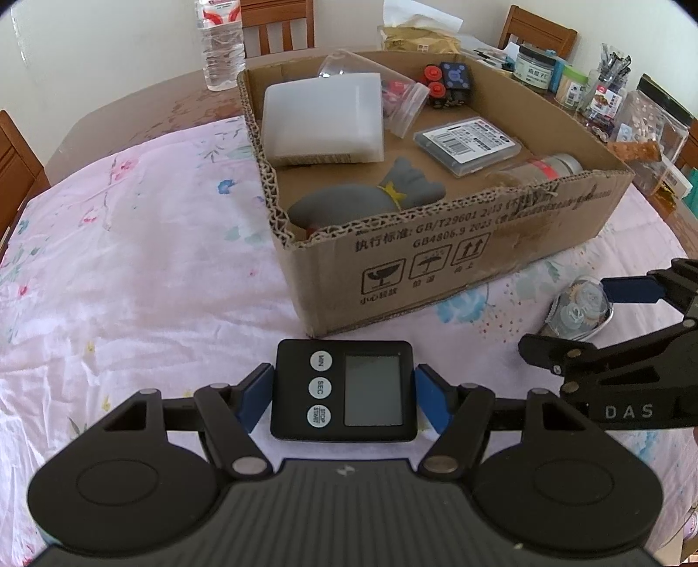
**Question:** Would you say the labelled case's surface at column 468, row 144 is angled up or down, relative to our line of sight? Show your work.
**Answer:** Normal (right, down, forward): [0.01, -0.51, -0.86]
Result: up

